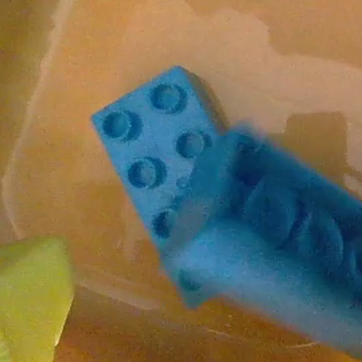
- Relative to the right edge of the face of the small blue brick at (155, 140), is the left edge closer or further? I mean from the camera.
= further
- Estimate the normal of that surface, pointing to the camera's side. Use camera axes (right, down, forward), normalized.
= (-0.32, 0.00, -0.95)
